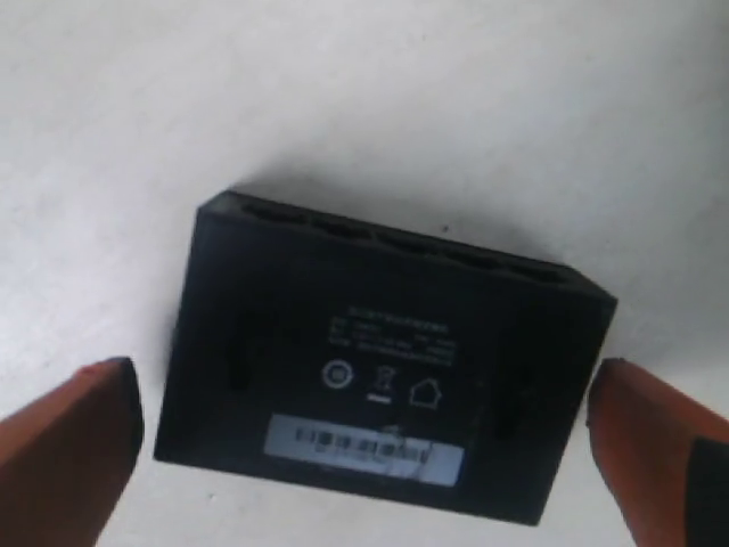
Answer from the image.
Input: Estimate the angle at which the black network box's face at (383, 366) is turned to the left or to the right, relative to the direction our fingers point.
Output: 3° right.
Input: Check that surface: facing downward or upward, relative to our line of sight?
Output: Down.
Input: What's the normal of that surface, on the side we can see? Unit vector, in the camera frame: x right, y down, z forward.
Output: x=0.05, y=0.24, z=-0.97
